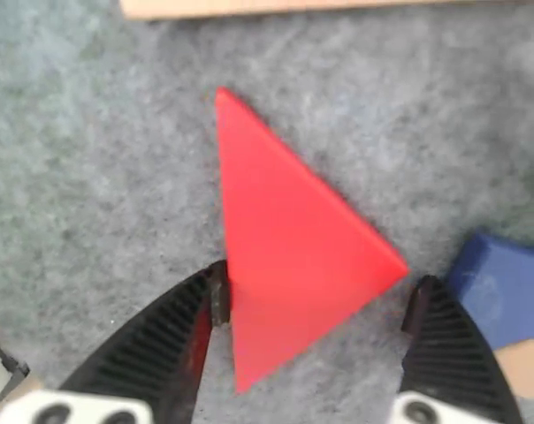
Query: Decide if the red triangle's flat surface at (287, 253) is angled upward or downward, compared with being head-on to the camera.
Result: Downward
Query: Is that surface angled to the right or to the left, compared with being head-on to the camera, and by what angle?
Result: 3° to the left
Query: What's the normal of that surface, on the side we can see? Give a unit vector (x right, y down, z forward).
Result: x=-0.09, y=0.46, z=-0.88
